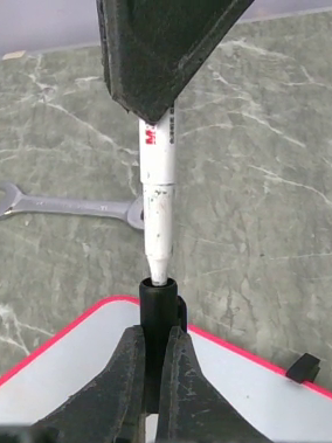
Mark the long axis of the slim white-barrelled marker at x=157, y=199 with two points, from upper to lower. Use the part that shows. x=156, y=107 and x=159, y=285
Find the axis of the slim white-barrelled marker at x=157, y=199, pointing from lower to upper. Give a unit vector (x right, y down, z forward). x=-0.01, y=-0.96, z=-0.28
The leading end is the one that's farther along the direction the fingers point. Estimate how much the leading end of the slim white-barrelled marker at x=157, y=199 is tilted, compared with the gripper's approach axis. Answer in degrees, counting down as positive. -62
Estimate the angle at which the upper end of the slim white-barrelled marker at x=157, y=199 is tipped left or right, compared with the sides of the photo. 1 degree left
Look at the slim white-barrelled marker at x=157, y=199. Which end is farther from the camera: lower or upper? lower
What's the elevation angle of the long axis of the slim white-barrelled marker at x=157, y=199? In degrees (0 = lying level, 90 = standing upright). 46 degrees
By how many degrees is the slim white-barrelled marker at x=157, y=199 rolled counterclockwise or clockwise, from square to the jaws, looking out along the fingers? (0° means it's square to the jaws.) 0 degrees
